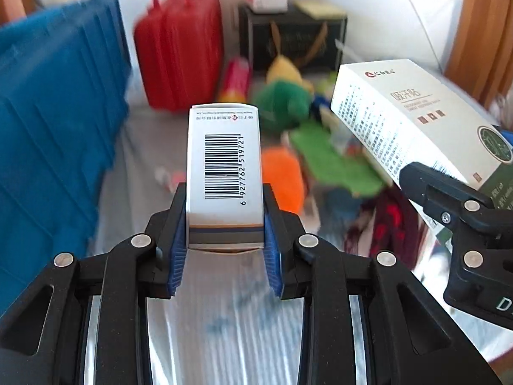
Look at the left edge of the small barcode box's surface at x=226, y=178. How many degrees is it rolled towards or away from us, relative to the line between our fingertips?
0°.
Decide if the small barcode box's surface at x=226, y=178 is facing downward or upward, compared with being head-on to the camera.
Up.
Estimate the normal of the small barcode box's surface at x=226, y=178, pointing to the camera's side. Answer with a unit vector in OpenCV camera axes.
[0.13, -0.13, -0.98]
